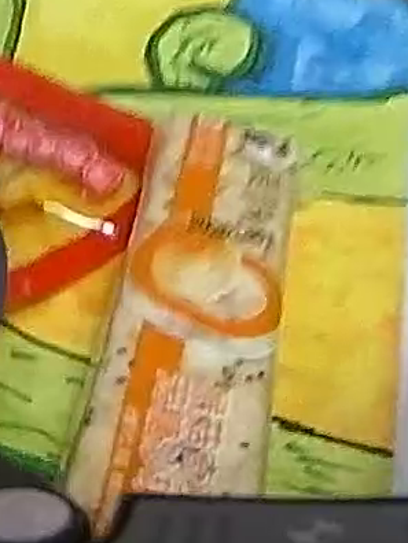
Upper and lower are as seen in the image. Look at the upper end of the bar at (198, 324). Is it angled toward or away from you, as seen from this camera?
Away.
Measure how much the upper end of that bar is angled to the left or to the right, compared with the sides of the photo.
10 degrees right.
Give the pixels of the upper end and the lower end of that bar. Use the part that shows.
(235, 123) and (162, 524)
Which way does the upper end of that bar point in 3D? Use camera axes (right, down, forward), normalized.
[0.14, -0.75, 0.64]
